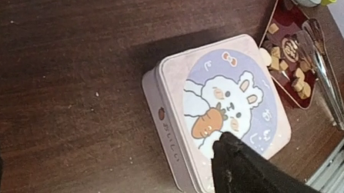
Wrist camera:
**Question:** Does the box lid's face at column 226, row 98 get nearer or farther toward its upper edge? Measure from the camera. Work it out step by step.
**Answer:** Normal (right, down, forward): [0.44, -0.22, -0.87]
Result: farther

